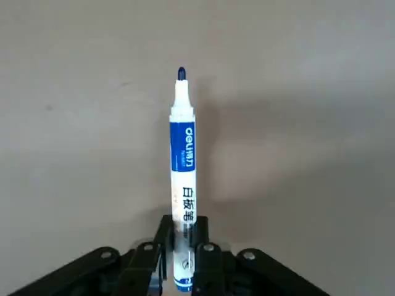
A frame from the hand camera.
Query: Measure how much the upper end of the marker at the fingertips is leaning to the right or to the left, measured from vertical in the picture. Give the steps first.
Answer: Ends: upper (181, 67); lower (185, 291)
Result: 1 degree left.
